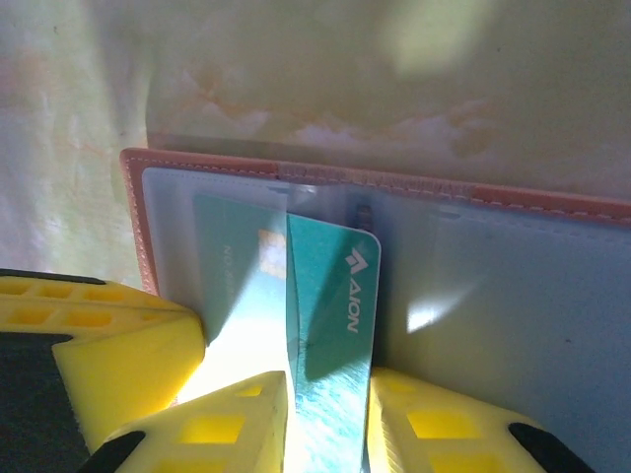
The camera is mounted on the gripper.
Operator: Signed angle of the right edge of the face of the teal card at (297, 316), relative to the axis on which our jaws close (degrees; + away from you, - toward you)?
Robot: -34
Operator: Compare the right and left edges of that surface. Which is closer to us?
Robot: right
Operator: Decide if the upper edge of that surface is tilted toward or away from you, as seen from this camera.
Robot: toward
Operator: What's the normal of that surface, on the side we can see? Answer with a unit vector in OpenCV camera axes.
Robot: x=-0.57, y=0.29, z=-0.77
